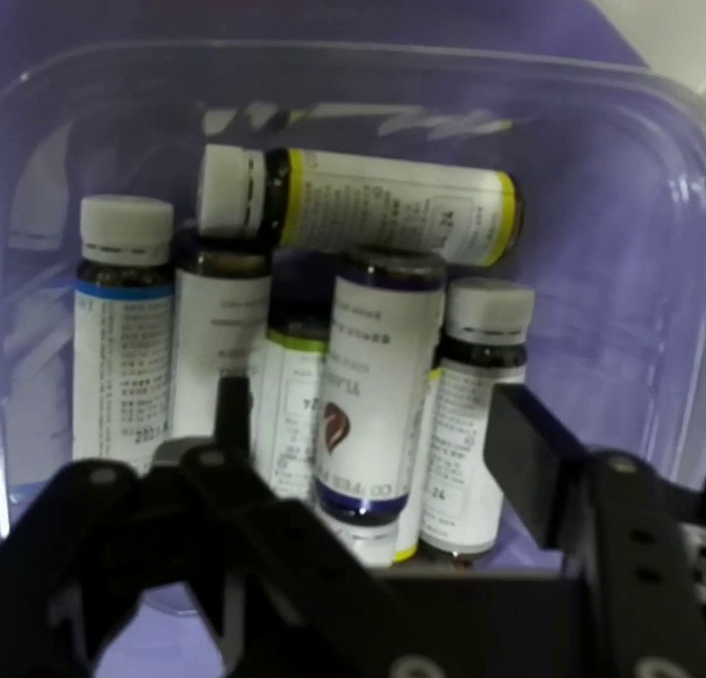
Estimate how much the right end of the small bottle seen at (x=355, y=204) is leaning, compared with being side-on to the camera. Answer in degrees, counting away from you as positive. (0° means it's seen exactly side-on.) 14
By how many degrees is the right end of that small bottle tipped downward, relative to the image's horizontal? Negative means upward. 5
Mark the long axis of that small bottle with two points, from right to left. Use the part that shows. (x=522, y=218) and (x=198, y=190)
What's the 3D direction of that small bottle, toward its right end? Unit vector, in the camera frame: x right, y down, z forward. x=0.97, y=0.07, z=0.25
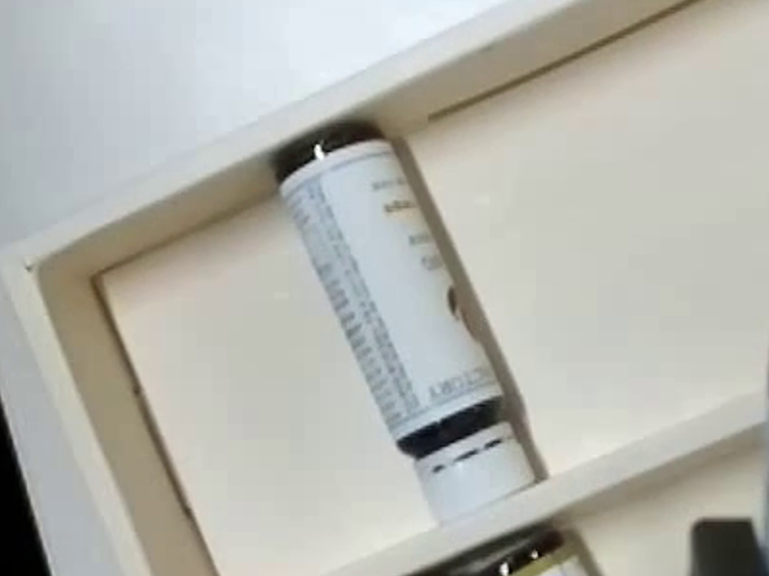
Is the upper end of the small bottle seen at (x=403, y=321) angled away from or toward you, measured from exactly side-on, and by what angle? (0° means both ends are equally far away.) away by 8°
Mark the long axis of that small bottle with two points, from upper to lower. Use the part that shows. (x=317, y=131) and (x=485, y=504)
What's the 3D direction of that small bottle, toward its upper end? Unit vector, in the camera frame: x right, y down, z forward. x=-0.40, y=-0.90, z=0.16
